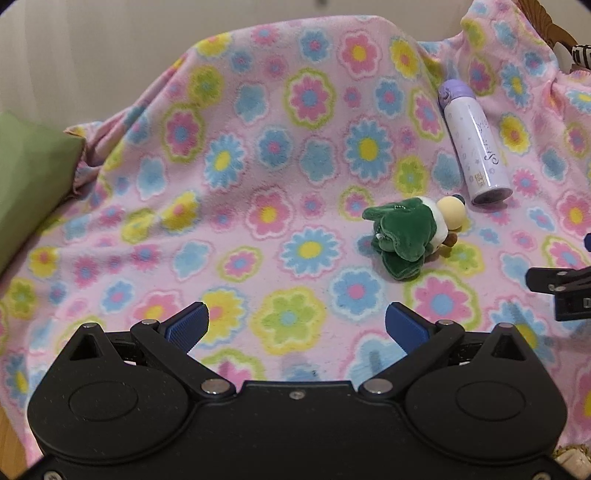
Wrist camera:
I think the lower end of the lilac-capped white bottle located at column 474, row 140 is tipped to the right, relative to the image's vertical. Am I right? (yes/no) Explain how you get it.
Ends: lower column 494, row 203; upper column 447, row 80
Result: yes
